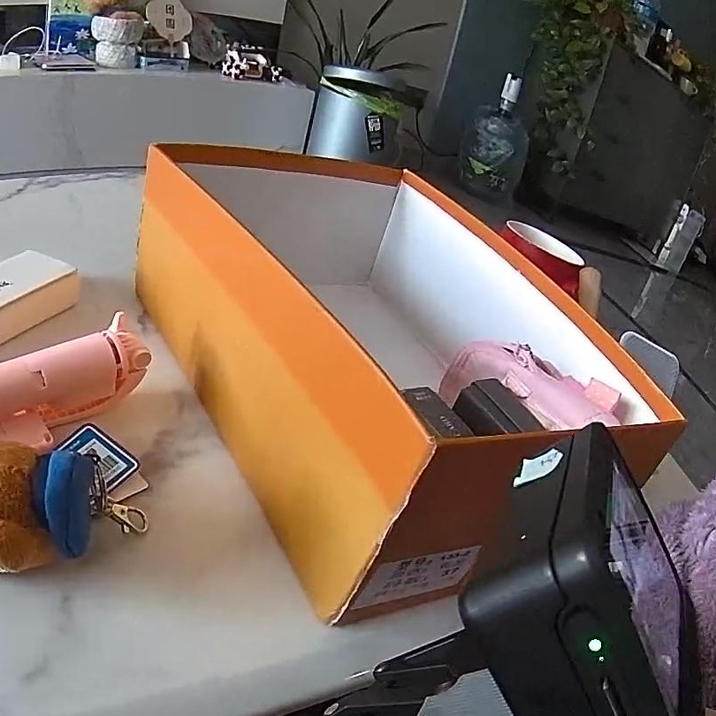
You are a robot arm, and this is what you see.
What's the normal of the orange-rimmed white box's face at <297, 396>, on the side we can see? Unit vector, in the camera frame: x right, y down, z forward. x=-0.80, y=0.04, z=-0.60
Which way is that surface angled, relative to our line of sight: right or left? left
